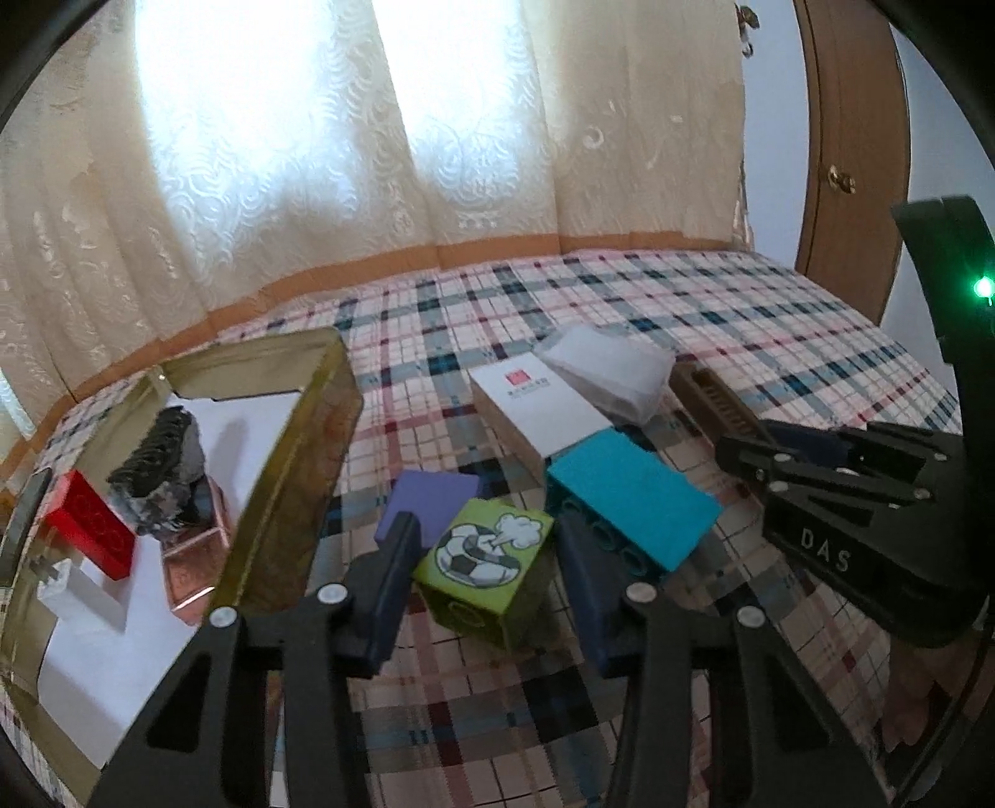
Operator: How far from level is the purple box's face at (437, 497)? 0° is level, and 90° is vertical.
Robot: 7 degrees.
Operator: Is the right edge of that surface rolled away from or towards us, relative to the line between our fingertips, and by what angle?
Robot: 6 degrees towards us.
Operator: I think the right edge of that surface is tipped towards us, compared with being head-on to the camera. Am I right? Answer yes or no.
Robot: Yes.
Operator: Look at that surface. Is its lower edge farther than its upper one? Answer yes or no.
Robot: No.
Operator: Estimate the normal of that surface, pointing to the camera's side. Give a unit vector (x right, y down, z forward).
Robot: (-0.07, -0.84, -0.54)
